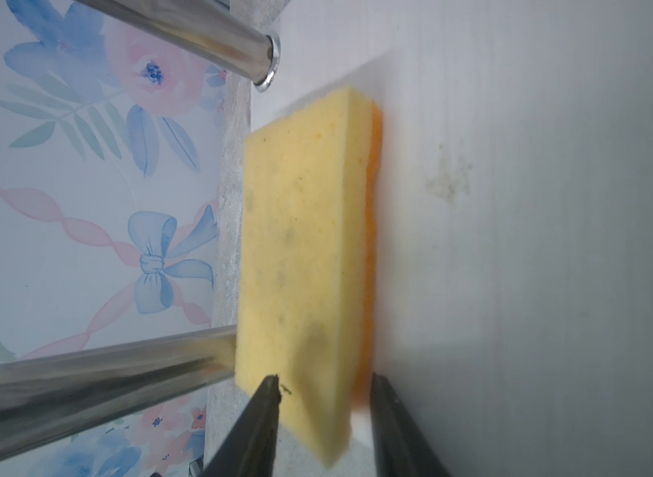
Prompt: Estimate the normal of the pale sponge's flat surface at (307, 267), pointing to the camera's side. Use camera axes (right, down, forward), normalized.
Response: (-0.70, -0.06, -0.72)

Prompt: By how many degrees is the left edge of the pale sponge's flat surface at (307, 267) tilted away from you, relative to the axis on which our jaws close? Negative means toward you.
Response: 45

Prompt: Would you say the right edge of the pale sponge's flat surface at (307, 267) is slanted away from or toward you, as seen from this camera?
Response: toward

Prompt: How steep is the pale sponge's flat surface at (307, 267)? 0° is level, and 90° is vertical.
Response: 4 degrees

